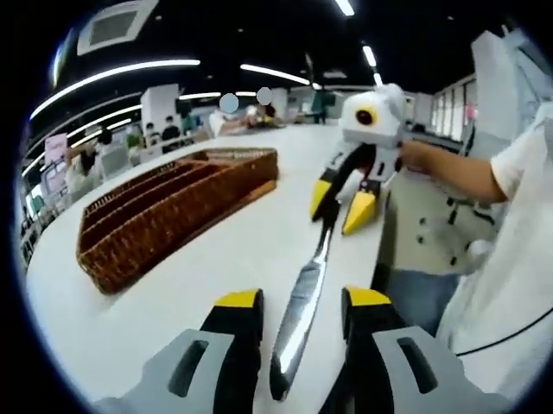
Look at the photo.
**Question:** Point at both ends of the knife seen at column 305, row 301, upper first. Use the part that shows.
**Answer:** column 335, row 199 and column 267, row 397

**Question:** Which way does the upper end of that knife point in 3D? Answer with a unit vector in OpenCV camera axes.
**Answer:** (0.38, -0.48, 0.79)

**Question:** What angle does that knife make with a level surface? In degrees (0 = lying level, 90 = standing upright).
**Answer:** 1 deg

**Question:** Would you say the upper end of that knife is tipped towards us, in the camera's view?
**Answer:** no

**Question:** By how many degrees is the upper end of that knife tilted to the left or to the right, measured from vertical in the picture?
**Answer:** 19 deg right

